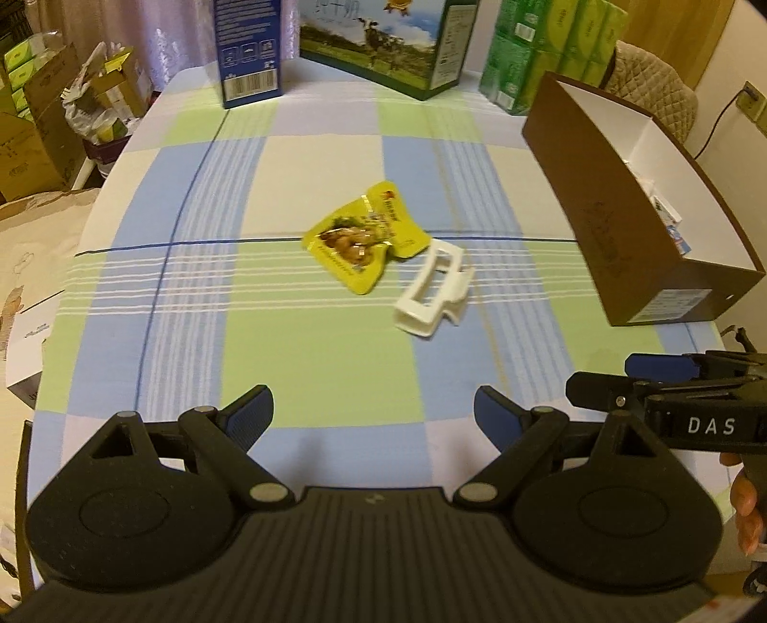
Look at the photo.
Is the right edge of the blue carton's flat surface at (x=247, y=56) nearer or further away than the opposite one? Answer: Further away
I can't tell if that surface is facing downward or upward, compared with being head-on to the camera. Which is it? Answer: Down
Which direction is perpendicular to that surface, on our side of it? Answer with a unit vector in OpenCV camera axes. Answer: [0.52, 0.78, -0.34]
